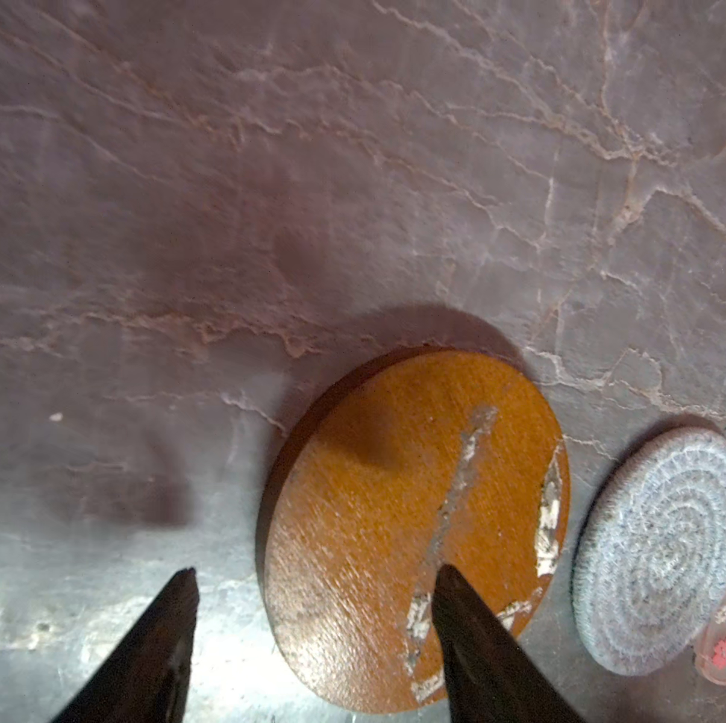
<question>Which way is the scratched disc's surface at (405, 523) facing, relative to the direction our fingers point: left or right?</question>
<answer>Right.</answer>
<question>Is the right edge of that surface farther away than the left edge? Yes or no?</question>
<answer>Yes.</answer>
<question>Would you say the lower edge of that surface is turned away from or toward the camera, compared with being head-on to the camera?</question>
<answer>Away.</answer>
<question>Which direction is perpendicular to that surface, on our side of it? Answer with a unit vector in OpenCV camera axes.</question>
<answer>x=0.42, y=0.14, z=-0.90</answer>
